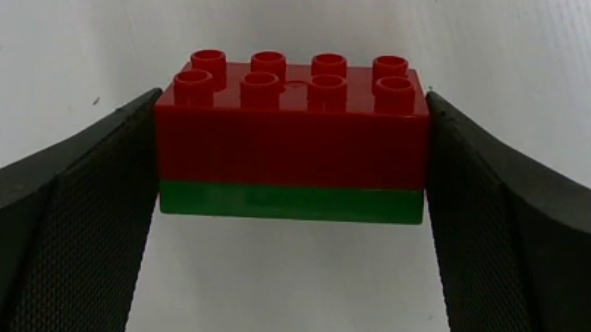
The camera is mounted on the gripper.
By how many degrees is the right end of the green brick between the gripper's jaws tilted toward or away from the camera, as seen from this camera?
toward by 4°
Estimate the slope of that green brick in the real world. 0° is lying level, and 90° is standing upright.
10°
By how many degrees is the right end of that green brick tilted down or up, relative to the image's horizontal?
down by 3°
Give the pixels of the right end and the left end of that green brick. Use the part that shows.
column 423, row 209 and column 159, row 197
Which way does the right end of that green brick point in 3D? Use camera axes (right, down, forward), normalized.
[1.00, 0.04, -0.07]
